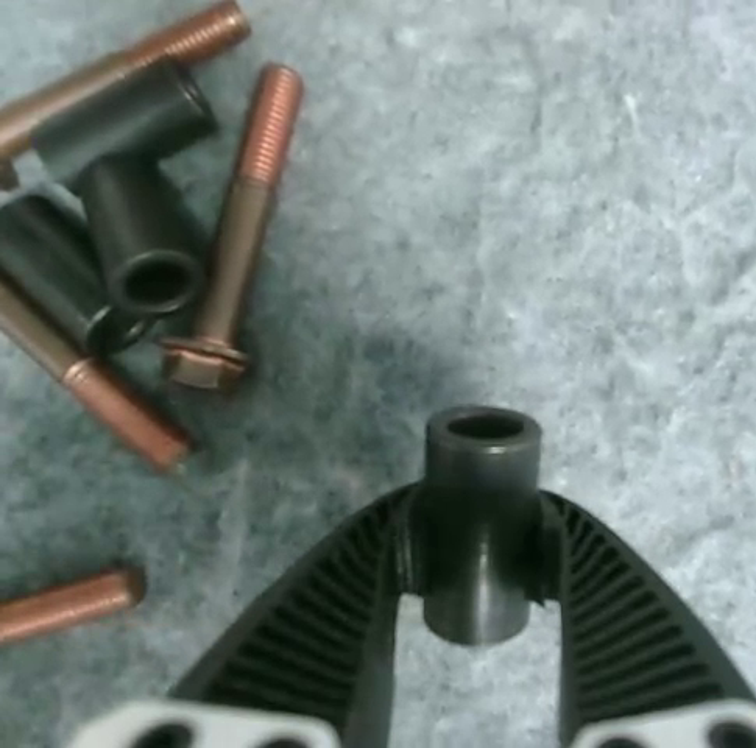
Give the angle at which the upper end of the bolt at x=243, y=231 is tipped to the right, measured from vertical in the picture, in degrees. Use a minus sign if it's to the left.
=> 15
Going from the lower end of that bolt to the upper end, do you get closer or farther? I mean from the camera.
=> farther
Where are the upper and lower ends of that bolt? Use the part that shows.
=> x=286, y=68 and x=201, y=389
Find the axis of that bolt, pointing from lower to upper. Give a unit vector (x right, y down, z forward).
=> (0.21, -0.97, 0.15)
